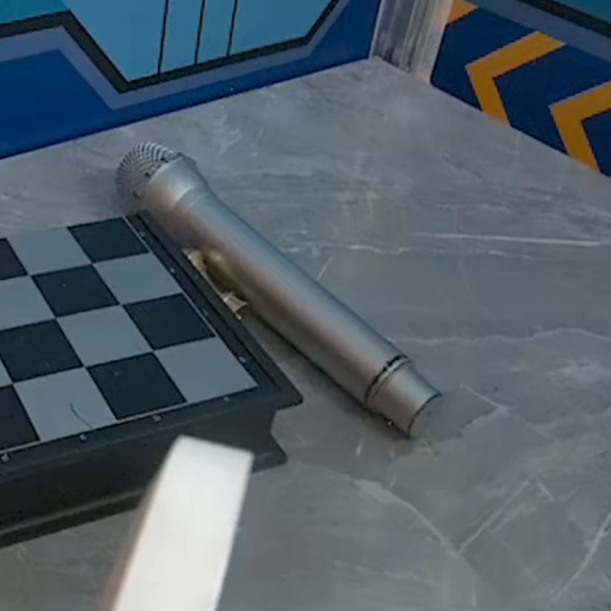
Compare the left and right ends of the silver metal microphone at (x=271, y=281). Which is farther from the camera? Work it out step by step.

Ends: right (x=424, y=419); left (x=127, y=152)
Axis, left to right (right, down, forward): x=0.69, y=0.59, z=-0.43
Result: The left end.

